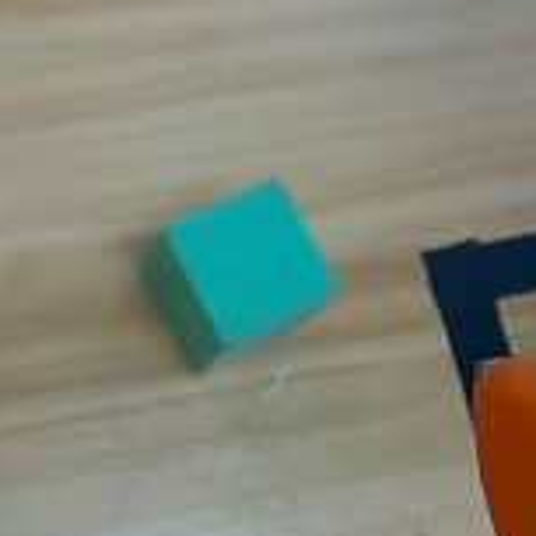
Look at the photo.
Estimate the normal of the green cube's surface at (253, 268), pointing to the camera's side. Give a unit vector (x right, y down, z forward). (0.26, -0.29, -0.92)
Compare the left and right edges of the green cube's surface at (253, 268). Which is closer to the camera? Left.
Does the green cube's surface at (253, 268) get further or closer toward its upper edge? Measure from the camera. Further.
